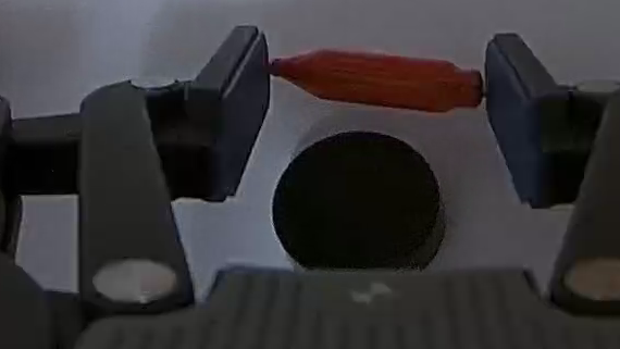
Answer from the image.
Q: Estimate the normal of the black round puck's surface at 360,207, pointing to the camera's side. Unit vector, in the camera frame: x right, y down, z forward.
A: [-0.25, -0.33, -0.91]
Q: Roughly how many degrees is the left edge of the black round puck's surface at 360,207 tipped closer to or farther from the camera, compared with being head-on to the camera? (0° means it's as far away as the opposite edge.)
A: 12° farther from the camera
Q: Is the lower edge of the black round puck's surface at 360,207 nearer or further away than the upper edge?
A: nearer
